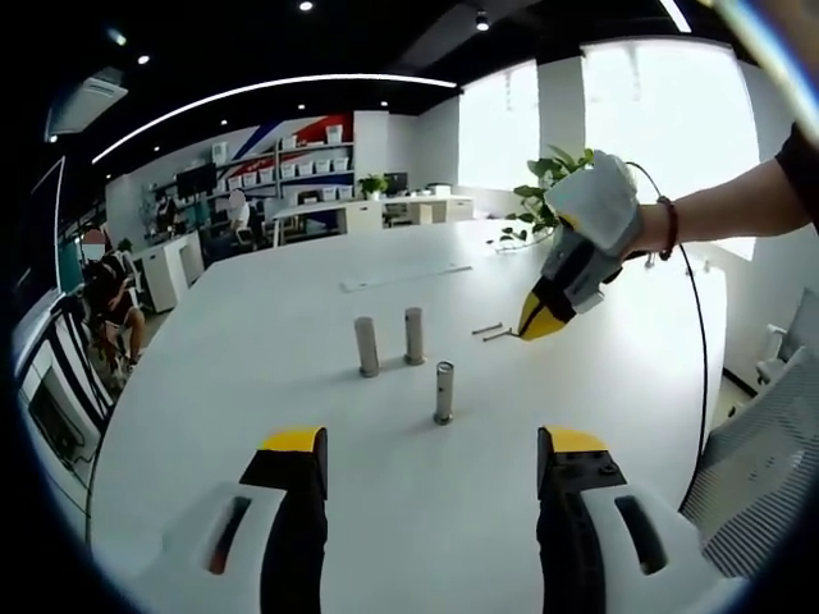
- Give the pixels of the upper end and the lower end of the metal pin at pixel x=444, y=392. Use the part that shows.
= x=445, y=361 and x=443, y=424
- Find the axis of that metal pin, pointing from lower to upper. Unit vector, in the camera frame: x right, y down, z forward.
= [-0.04, -0.91, -0.42]
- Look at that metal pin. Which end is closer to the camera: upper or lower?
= The upper end
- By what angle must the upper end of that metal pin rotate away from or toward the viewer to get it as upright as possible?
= Turn it toward the viewer by 1 degree
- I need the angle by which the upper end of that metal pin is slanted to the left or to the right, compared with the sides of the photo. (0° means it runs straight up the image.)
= To the right by 2 degrees
